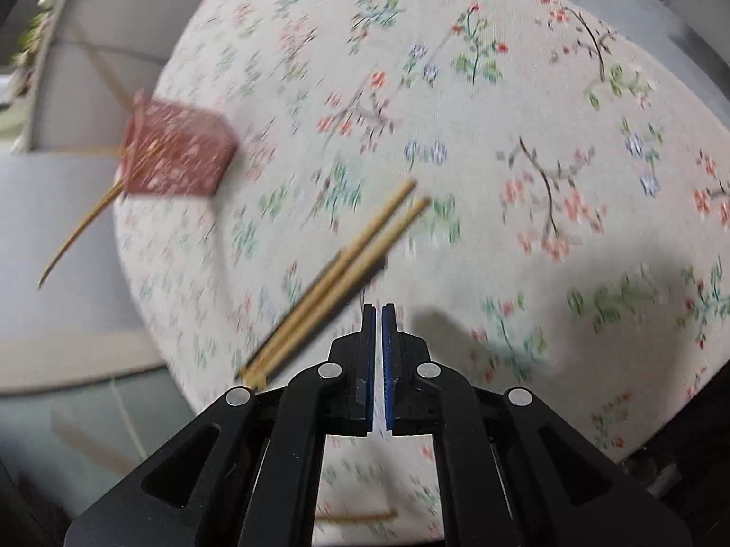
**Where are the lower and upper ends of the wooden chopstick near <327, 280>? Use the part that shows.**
<241, 380> and <415, 180>

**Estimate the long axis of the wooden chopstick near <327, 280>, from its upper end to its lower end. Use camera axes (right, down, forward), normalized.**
x=-0.60, y=0.63, z=0.49

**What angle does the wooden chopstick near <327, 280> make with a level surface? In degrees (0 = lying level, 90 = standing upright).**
1°

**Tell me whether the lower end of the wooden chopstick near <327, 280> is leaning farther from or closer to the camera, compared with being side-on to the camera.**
farther

